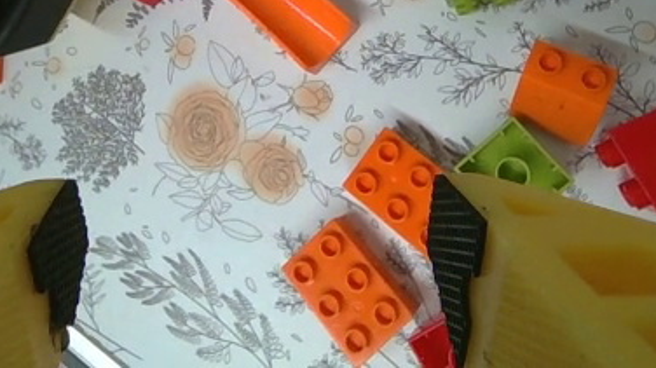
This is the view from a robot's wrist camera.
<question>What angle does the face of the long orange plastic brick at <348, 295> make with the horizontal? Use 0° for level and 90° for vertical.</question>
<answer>3 degrees</answer>
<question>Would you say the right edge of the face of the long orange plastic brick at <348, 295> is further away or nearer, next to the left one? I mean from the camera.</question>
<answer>nearer</answer>
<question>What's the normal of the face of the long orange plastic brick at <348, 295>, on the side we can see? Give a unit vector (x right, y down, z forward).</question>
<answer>[-0.21, 0.01, -0.98]</answer>
